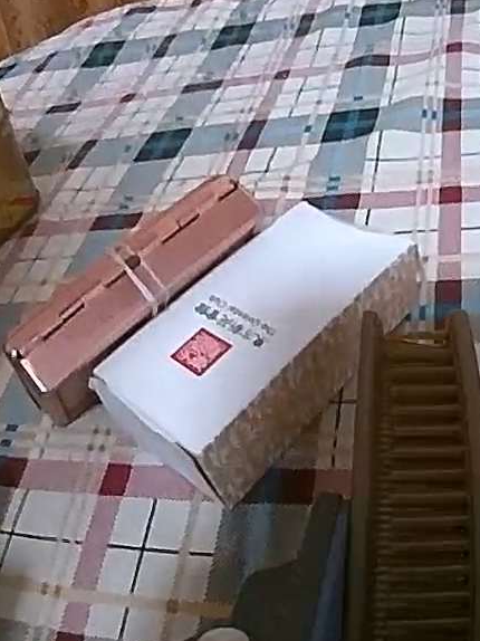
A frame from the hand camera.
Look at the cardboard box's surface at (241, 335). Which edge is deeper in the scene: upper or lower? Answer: the upper edge
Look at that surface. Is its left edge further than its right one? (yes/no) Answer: yes
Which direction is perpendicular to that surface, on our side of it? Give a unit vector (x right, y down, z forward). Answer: [-0.24, -0.66, -0.71]
